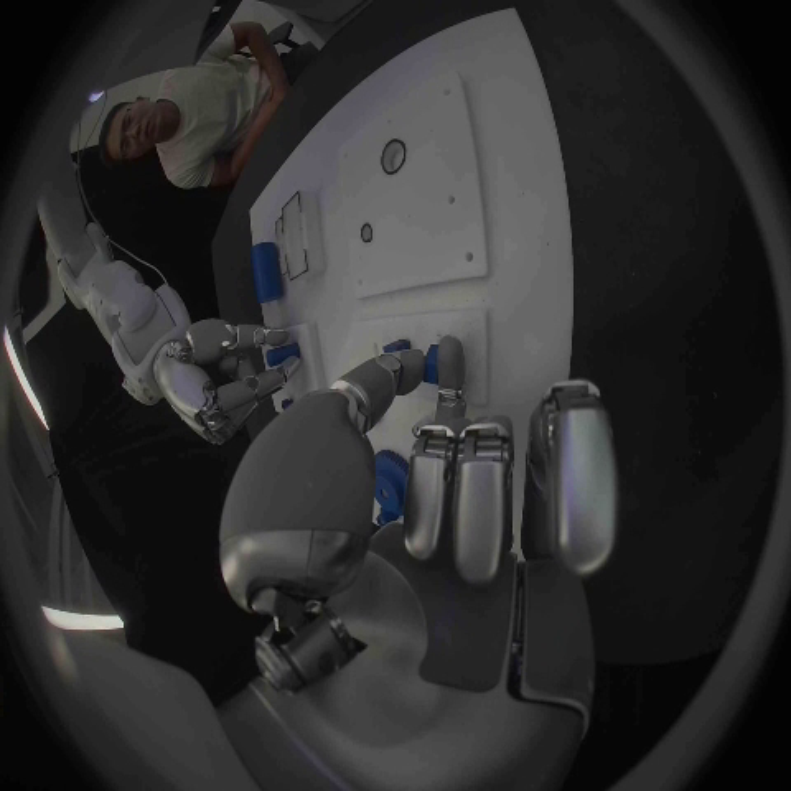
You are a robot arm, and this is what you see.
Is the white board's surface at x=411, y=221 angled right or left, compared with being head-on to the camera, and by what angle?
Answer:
32 deg left.
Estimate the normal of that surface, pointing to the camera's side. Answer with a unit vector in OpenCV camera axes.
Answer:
(-0.58, 0.33, -0.75)
